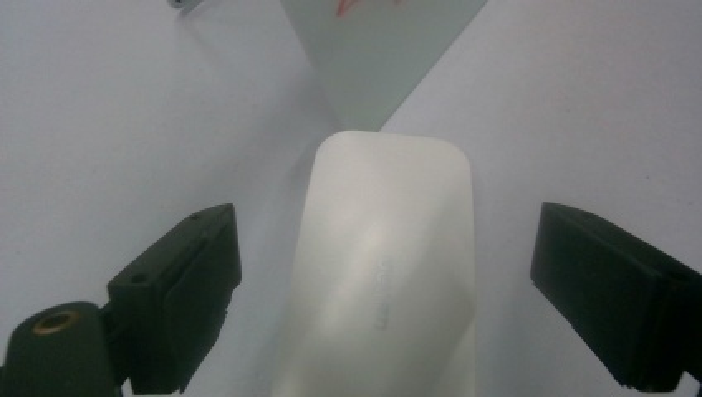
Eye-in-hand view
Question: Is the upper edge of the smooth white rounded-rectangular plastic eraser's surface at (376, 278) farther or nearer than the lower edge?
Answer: Farther

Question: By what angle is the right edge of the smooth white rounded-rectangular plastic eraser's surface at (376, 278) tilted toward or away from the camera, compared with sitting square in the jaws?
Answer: Toward the camera by 1 degree

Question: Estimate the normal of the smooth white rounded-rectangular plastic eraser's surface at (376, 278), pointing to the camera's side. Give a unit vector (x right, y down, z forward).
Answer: x=-0.02, y=-0.42, z=-0.91

